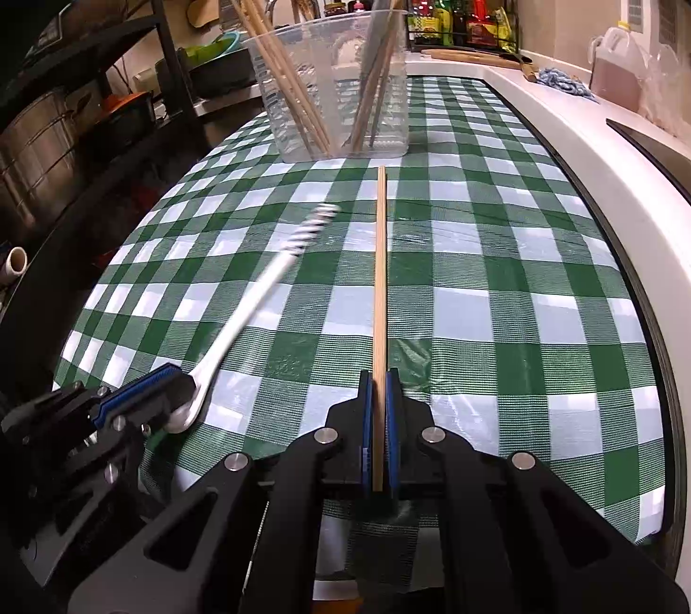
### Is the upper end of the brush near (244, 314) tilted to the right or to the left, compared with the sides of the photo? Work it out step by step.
Ends: upper (331, 200); lower (173, 437)
Result: To the right.

